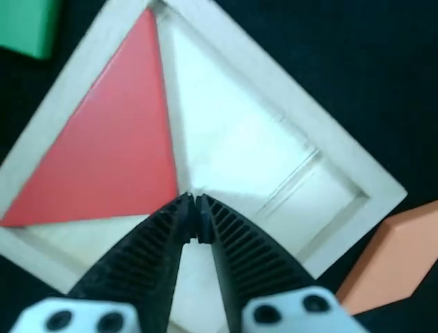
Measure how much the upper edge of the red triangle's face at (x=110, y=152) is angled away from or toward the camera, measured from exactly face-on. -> 15° toward
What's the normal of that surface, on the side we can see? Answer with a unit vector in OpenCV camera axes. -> x=0.01, y=0.28, z=-0.96
